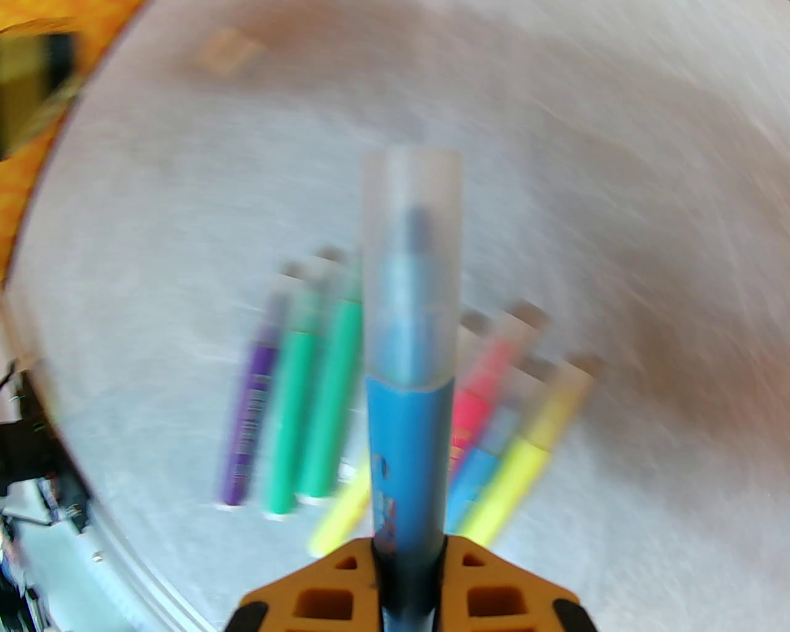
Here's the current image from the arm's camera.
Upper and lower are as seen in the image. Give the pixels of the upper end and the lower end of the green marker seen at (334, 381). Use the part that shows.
(360, 258) and (313, 504)
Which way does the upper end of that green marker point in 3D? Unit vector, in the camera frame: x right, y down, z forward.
[0.19, -0.98, 0.08]
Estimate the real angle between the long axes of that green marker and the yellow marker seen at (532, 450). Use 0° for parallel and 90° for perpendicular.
21 deg
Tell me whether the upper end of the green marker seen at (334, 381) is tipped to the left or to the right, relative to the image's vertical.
To the right
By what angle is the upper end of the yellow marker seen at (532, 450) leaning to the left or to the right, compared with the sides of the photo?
To the right by 32 deg
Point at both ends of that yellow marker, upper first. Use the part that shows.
(587, 352) and (471, 542)
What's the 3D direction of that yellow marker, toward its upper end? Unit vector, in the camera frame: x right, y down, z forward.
[0.54, -0.84, 0.12]
